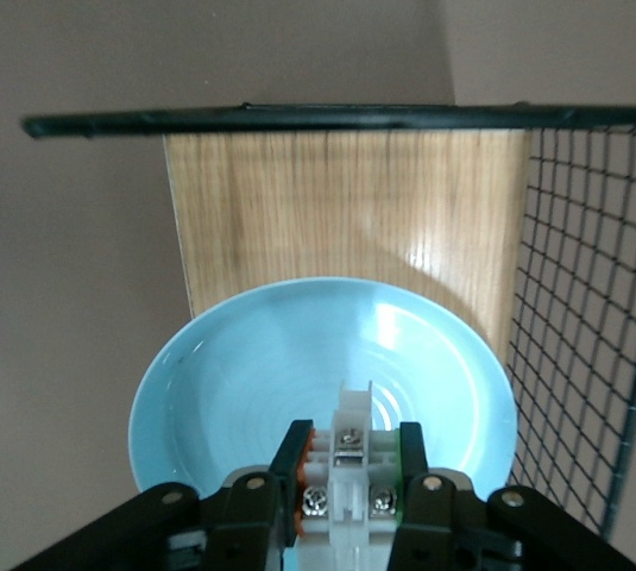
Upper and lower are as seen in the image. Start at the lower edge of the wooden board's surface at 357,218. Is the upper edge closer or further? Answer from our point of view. Closer
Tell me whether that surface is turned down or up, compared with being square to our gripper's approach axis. Down
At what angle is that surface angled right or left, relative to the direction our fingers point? Right by 5 degrees
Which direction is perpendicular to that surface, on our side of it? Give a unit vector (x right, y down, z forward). [-0.04, 0.36, -0.93]
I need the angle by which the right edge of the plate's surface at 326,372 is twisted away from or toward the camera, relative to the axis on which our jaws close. Away by 4 degrees
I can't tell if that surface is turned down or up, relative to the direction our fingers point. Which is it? Down
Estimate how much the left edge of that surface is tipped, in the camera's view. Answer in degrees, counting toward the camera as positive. -3
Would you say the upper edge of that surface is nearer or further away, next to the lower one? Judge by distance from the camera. Nearer
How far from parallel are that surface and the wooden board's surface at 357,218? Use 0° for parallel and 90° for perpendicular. 1 degree
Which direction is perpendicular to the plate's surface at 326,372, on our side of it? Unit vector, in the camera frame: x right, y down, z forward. [-0.06, 0.35, -0.93]
